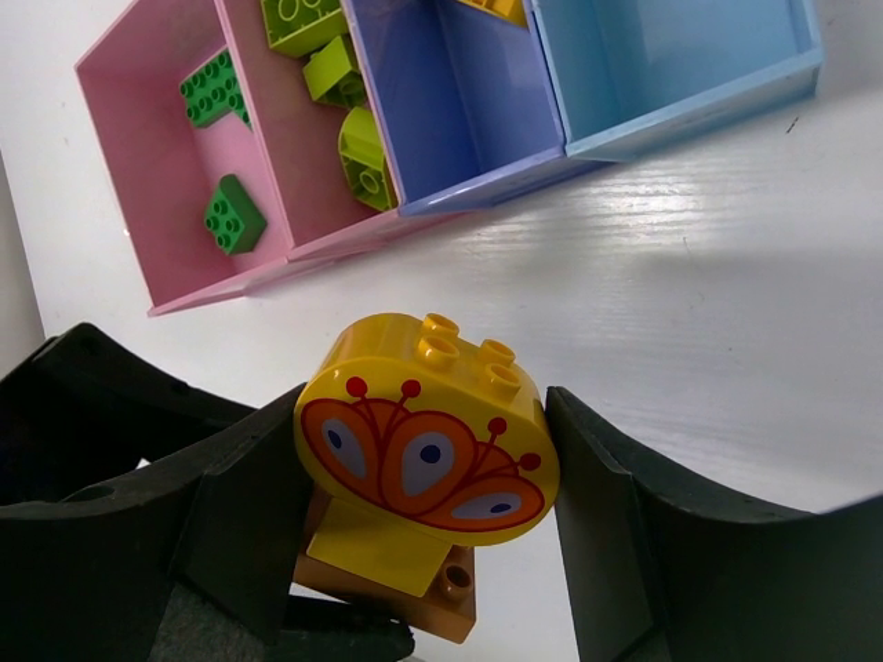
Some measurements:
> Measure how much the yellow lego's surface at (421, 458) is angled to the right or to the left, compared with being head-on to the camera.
8 deg left
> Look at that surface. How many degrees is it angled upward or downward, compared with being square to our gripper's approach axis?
27 deg up
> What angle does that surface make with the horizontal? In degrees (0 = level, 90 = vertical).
30 deg
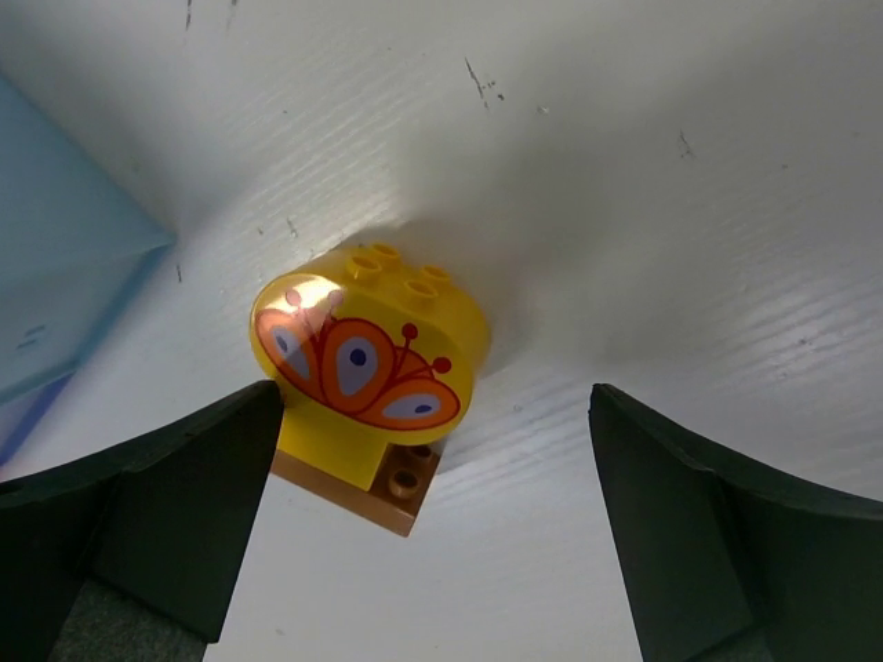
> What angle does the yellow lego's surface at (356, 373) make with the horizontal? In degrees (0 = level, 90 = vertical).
0 deg
